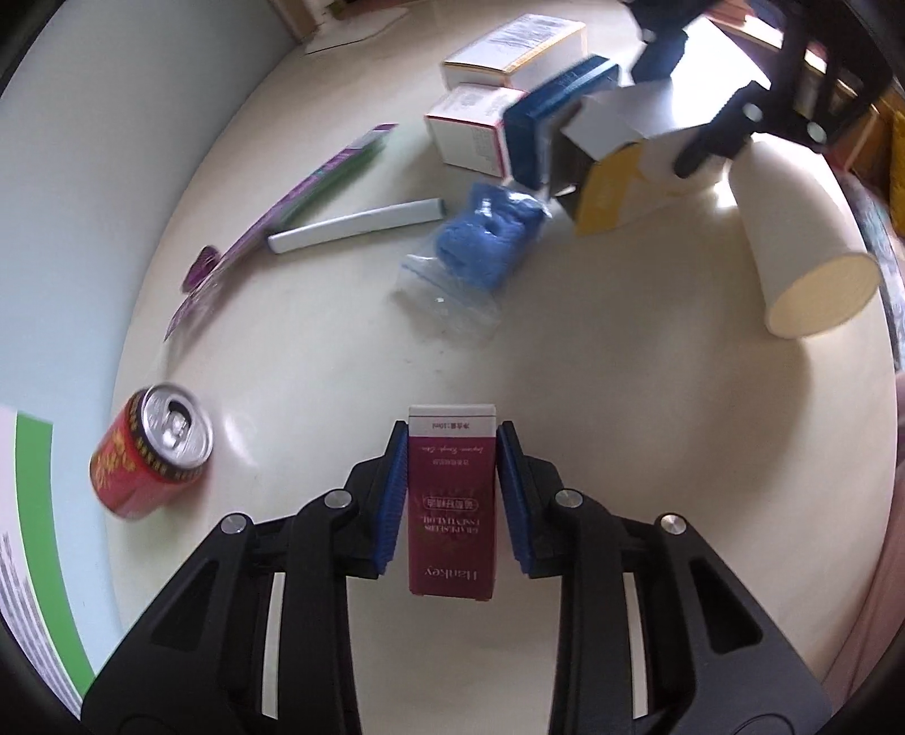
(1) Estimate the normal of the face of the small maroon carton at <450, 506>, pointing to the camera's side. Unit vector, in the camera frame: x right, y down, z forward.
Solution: [-0.18, -0.23, -0.96]
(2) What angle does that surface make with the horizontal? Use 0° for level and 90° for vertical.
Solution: 3 deg
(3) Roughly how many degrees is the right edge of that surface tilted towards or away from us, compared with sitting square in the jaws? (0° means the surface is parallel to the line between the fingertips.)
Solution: 11 deg towards
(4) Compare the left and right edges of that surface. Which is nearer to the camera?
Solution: right
